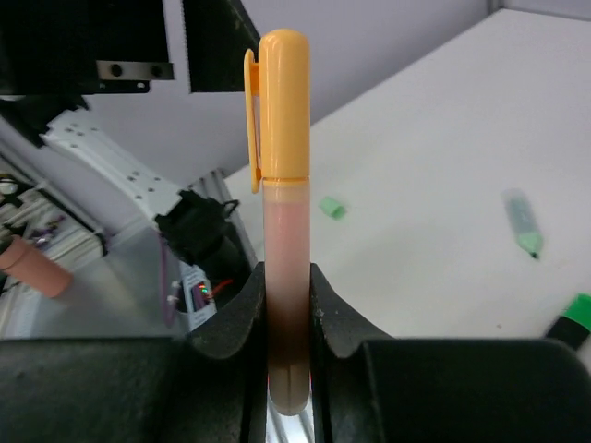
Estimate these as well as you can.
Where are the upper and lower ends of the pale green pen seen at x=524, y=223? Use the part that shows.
x=511, y=189 and x=536, y=259
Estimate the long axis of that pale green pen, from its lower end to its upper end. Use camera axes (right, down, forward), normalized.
[0.18, -0.70, 0.69]
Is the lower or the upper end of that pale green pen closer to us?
lower
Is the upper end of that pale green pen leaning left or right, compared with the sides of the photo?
left
